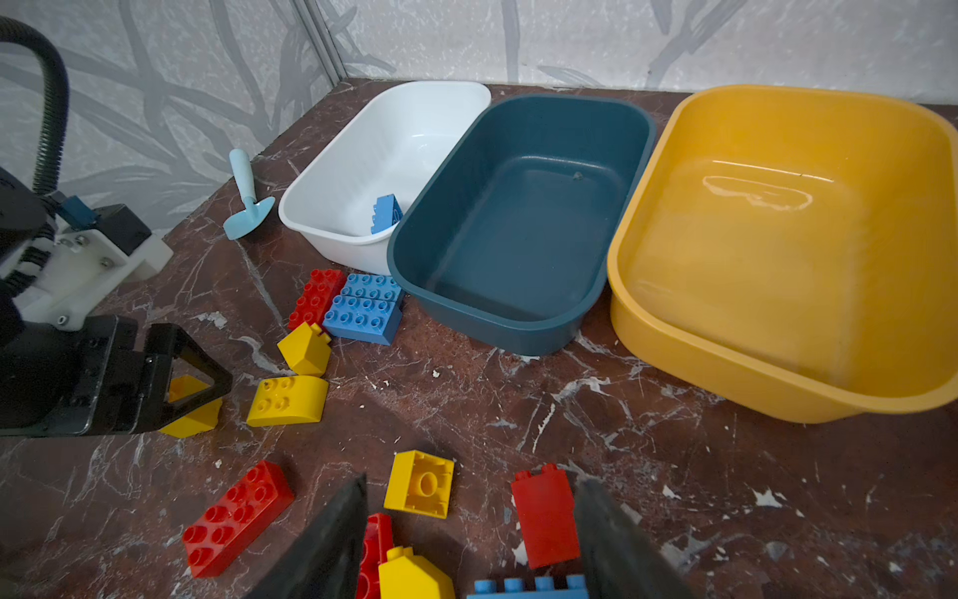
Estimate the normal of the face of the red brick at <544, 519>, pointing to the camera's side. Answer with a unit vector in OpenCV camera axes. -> [-0.17, -0.57, -0.81]
